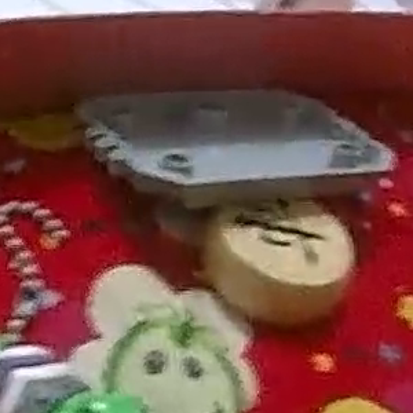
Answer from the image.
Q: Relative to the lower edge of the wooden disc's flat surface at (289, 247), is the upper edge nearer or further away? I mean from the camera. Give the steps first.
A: Normal (right, down, forward): [0.27, -0.72, -0.64]
Result: Further away
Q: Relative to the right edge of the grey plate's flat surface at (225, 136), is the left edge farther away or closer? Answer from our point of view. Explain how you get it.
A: Normal (right, down, forward): [0.24, -0.80, -0.55]
Result: Closer
